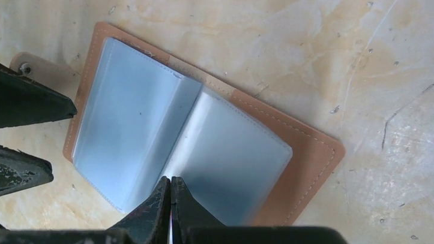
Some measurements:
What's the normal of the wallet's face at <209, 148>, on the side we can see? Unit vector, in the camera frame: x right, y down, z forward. [-0.34, 0.05, -0.94]
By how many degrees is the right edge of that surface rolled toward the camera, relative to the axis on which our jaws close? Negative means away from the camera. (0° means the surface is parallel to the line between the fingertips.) 28
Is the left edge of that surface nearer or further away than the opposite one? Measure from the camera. Further away
